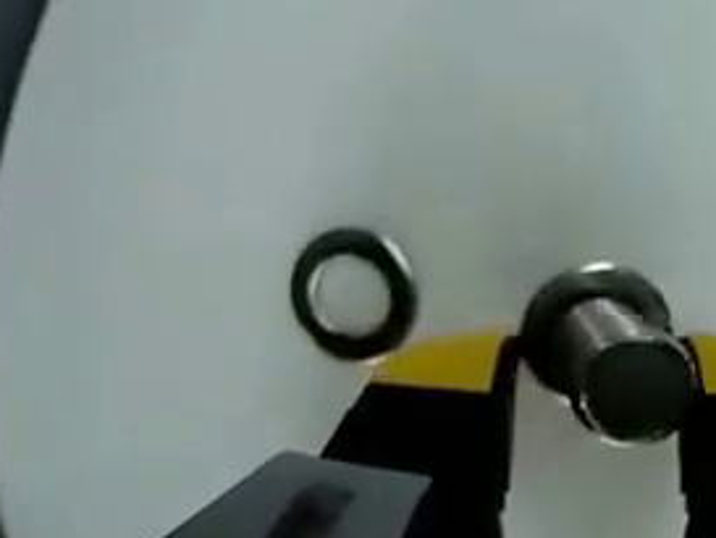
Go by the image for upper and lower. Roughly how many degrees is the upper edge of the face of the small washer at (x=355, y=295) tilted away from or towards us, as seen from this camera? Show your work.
Normal (right, down, forward): x=-0.31, y=0.05, z=-0.95
Result: Towards by 6°
